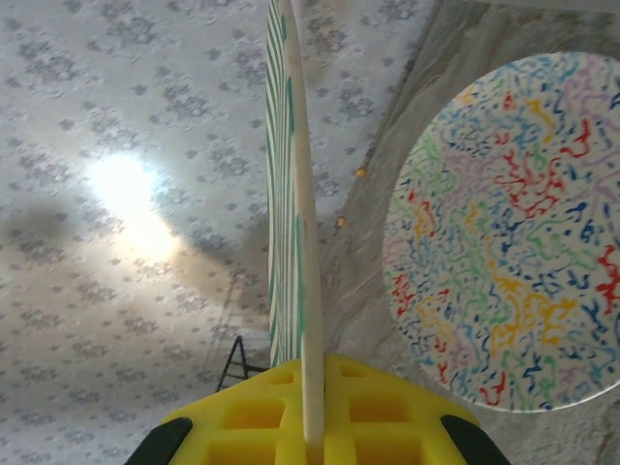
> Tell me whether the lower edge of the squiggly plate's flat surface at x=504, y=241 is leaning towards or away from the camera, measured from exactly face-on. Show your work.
Normal (right, down, forward): x=-0.90, y=-0.16, z=-0.41
Result: towards the camera
